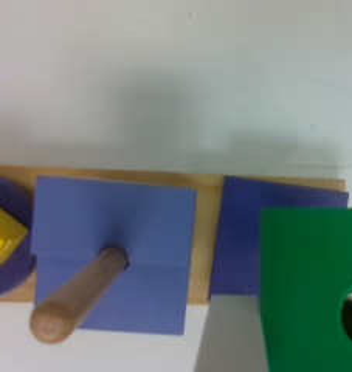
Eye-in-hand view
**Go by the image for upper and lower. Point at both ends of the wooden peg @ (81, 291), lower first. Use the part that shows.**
(37, 338) and (121, 249)

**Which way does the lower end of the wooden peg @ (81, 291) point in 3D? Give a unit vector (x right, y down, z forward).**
x=-0.08, y=0.08, z=-0.99

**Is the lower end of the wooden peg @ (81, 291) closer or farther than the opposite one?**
closer

